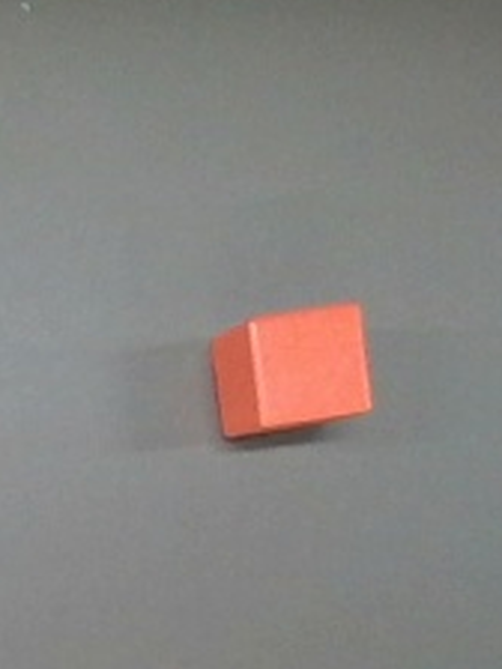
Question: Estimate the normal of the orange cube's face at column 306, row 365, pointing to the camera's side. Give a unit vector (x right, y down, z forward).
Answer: [0.36, -0.13, -0.92]

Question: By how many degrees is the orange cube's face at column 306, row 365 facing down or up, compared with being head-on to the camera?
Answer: 7° up

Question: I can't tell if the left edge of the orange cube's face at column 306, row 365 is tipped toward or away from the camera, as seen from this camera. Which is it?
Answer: toward the camera

